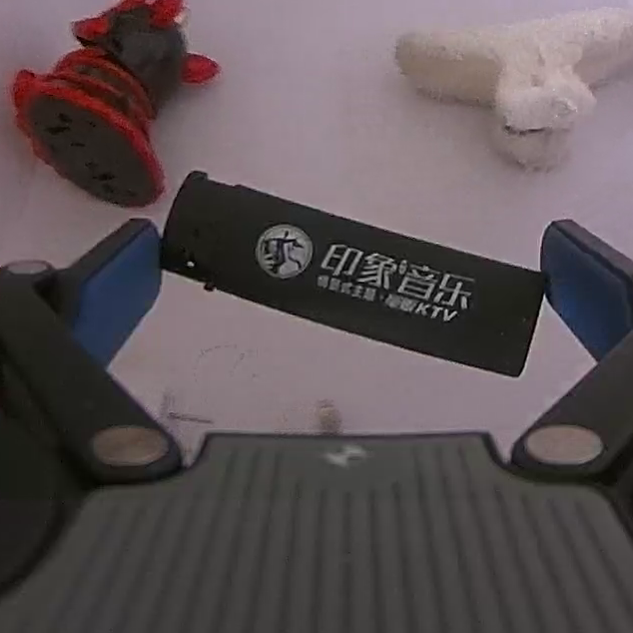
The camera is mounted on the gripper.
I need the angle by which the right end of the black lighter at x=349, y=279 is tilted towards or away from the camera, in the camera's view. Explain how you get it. Ends: right x=534, y=331; left x=166, y=216
Axis, left to right (right, down, forward): x=0.94, y=0.31, z=-0.10
Result: 4° towards
